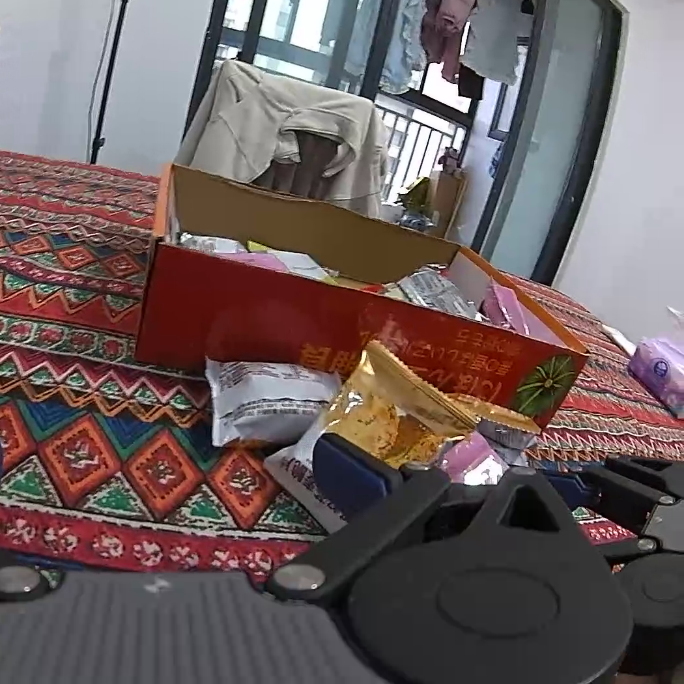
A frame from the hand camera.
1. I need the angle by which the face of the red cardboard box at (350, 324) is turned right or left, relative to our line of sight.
Right by 19°
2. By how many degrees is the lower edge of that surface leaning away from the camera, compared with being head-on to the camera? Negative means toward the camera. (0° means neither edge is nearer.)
33
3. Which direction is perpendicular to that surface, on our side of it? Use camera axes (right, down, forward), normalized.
x=0.26, y=0.56, z=-0.79
